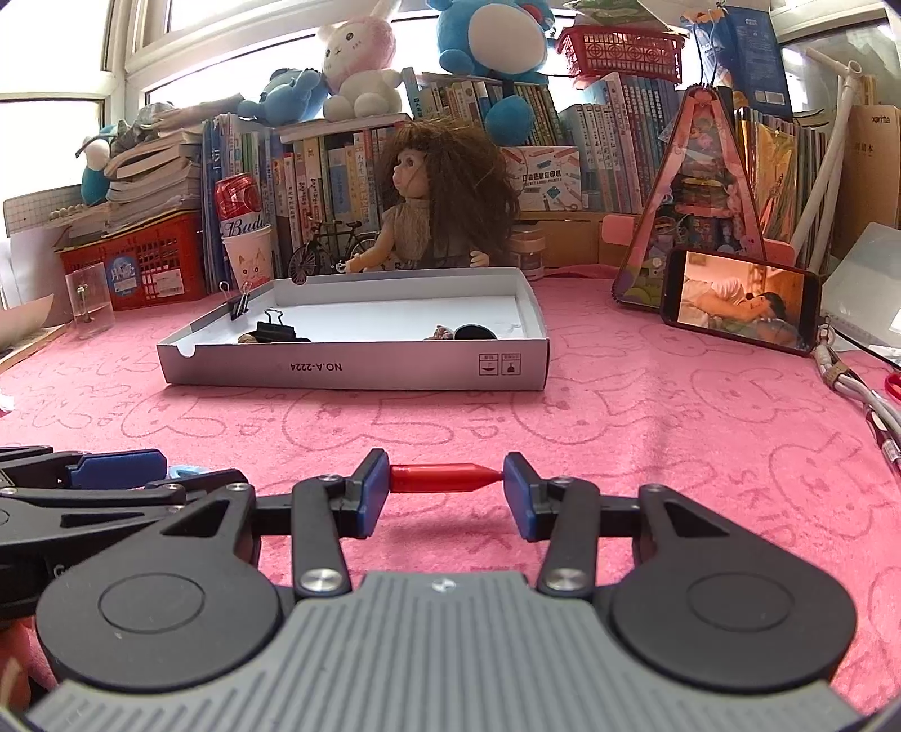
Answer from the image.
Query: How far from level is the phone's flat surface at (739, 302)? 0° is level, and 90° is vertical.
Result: 69°.
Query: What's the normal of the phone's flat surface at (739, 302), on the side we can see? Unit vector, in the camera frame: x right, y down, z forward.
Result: (-0.59, 0.00, -0.81)
